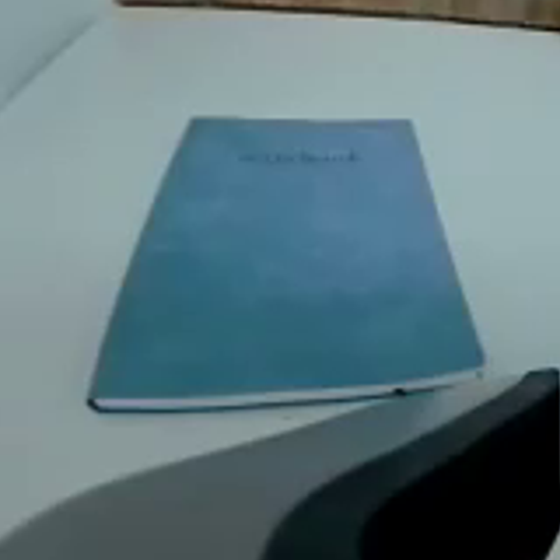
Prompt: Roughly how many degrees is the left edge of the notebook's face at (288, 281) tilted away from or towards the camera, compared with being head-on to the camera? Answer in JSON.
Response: {"direction": "away", "degrees": 7}

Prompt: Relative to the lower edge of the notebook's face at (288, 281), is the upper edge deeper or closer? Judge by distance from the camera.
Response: Deeper

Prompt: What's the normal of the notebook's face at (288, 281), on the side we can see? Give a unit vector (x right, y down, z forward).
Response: (-0.09, -0.71, -0.70)

